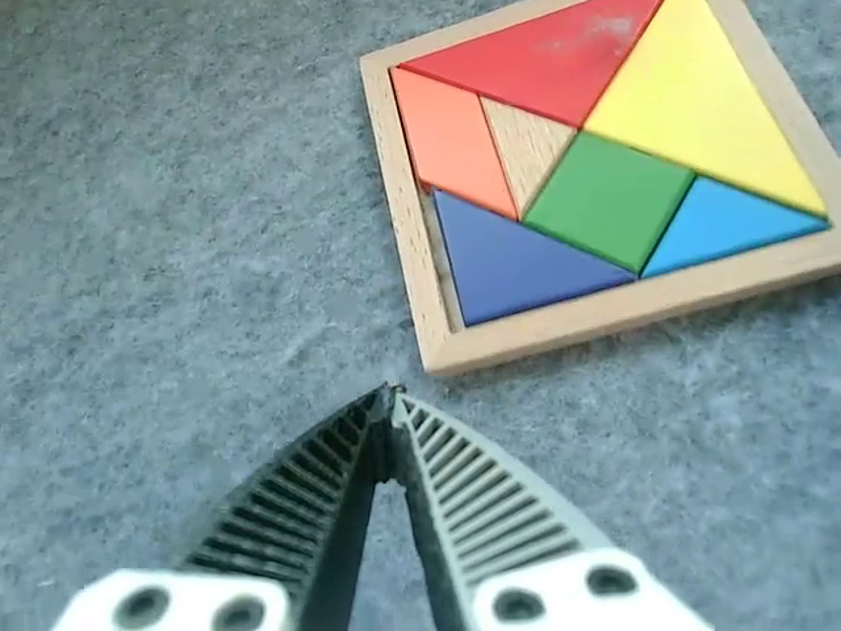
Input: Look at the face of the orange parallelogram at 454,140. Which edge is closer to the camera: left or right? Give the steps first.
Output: Normal (right, down, forward): [-0.21, -0.37, -0.91]
Result: Right
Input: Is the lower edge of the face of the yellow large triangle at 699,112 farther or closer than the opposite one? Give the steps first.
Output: Normal (right, down, forward): [-0.22, -0.36, -0.90]
Result: Closer
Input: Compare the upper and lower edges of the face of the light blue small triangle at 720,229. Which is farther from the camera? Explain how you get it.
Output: Normal (right, down, forward): [-0.24, -0.35, -0.91]
Result: Upper
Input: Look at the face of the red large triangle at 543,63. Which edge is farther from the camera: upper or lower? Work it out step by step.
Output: Normal (right, down, forward): [-0.24, -0.37, -0.90]
Result: Upper
